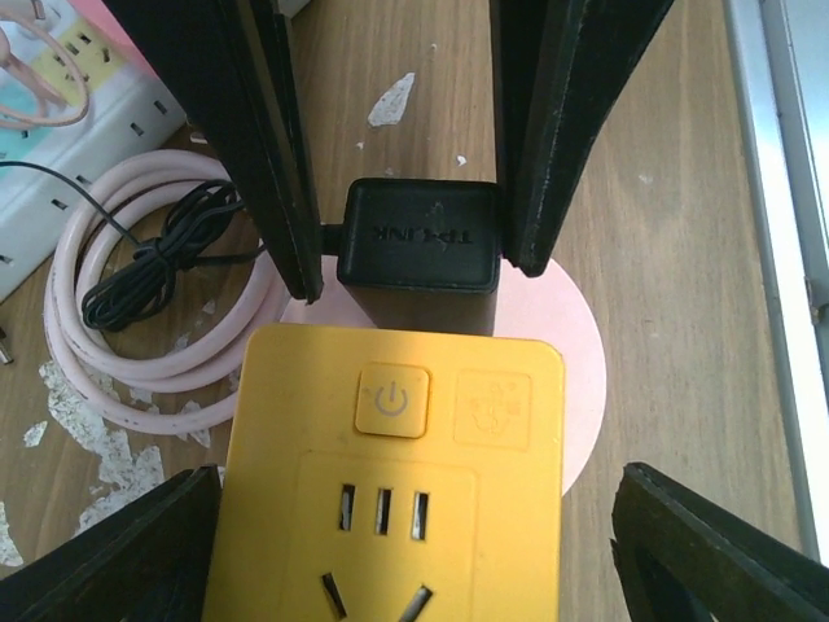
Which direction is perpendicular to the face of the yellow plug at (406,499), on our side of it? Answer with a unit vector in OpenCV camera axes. [-0.09, -0.26, -0.96]
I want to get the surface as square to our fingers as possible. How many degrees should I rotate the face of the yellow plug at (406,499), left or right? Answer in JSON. {"turn": "right", "degrees": 6}
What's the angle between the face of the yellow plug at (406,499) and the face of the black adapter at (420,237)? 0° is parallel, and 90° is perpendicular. 1°.
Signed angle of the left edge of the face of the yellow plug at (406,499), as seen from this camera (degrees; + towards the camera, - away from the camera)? -6
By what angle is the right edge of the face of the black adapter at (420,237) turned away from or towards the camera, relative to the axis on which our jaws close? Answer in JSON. {"direction": "towards", "degrees": 5}
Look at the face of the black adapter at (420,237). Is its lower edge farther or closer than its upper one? Closer.
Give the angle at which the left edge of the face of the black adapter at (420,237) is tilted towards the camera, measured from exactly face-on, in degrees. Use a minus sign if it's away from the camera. -5
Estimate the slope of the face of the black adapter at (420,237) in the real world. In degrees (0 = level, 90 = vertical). 1°.
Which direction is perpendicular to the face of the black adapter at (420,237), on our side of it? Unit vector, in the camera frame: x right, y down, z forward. [-0.10, -0.25, -0.96]
